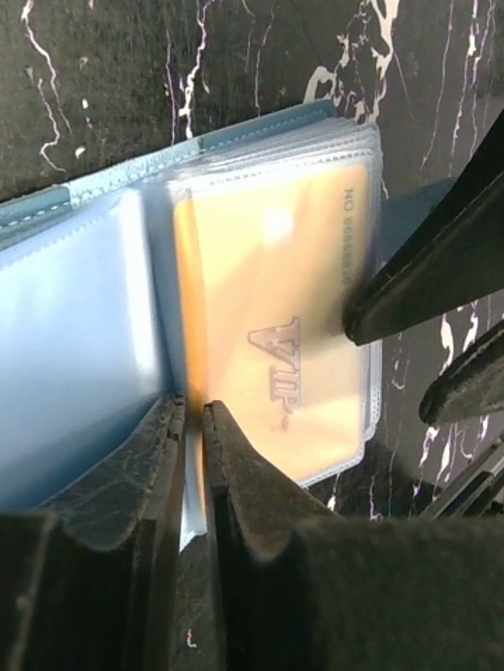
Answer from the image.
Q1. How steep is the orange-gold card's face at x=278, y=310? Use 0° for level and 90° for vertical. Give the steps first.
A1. Normal (right, down, forward): x=0.61, y=0.30, z=-0.73
Up: x=0.81, y=0.19, z=-0.56
Result: 17°

